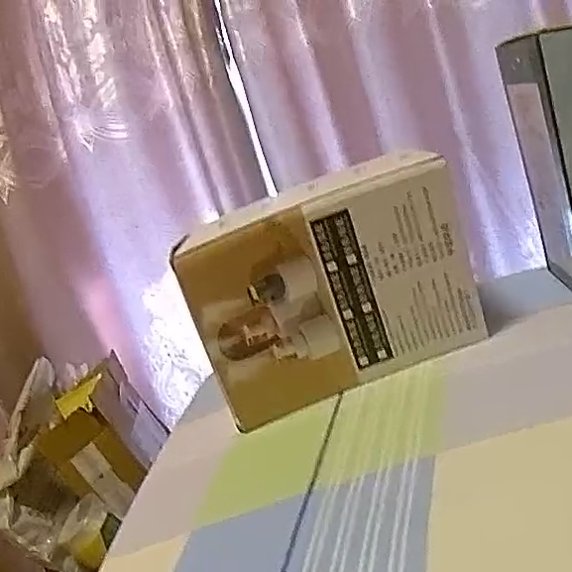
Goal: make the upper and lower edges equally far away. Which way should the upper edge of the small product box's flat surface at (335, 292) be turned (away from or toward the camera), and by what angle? turn it away from the camera by 12 deg
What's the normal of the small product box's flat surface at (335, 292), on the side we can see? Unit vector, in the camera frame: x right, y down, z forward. (0.01, 0.19, -0.98)
